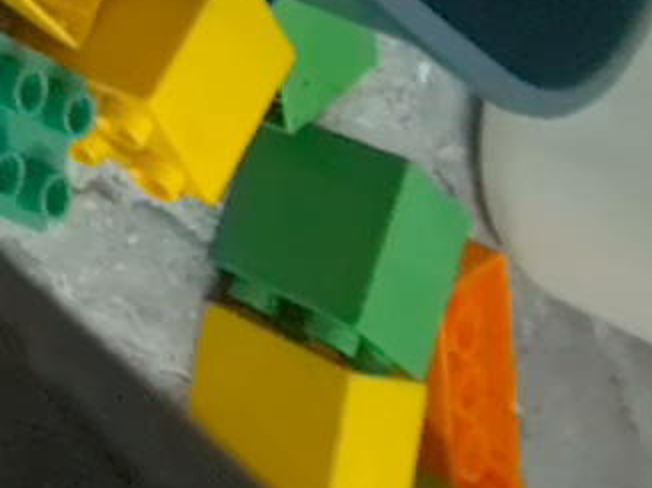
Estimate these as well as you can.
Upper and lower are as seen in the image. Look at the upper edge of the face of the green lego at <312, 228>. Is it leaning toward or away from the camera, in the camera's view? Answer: away from the camera
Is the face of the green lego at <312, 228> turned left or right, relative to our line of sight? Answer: left
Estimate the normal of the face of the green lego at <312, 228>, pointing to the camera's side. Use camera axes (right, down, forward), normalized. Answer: [-0.32, -0.26, -0.91]
